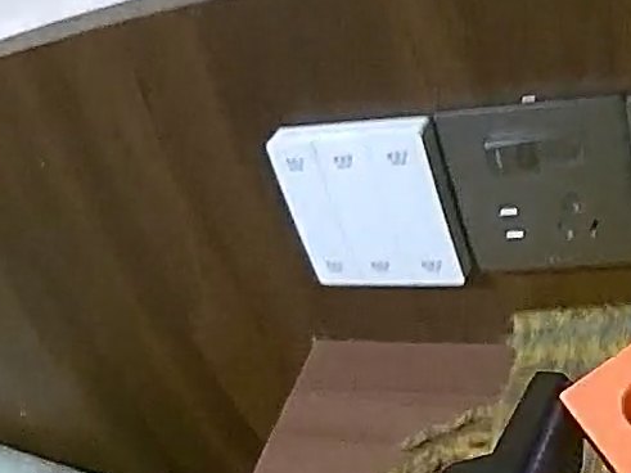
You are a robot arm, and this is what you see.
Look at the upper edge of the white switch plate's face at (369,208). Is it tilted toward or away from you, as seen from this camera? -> Toward me.
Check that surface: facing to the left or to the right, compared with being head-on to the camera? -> To the left.
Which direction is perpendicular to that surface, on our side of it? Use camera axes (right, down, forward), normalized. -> [-0.42, 0.60, -0.68]
